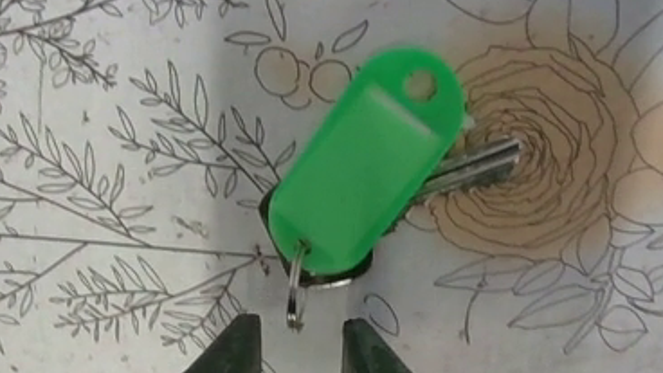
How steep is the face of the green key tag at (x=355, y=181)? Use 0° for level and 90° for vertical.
8 degrees
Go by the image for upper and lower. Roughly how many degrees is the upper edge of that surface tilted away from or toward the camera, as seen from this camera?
8 degrees toward
